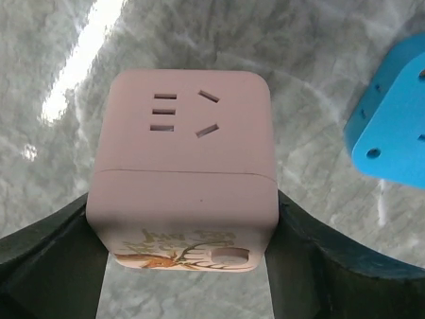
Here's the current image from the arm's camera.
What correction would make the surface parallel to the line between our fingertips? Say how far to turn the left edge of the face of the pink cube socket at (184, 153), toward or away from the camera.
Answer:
0 degrees
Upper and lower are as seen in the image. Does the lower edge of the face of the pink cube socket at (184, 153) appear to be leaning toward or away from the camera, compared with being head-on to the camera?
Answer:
toward the camera
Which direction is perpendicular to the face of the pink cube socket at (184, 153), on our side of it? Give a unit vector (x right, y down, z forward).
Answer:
x=0.02, y=-0.42, z=-0.91
